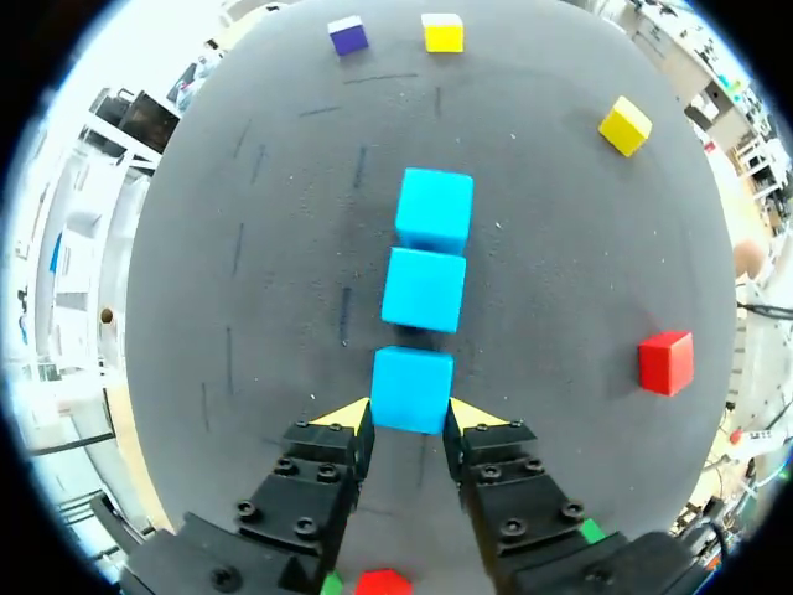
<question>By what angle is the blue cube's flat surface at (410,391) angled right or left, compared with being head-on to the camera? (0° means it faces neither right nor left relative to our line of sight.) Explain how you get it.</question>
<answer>Normal (right, down, forward): [-0.12, -0.15, -0.98]
Result: 4° left</answer>
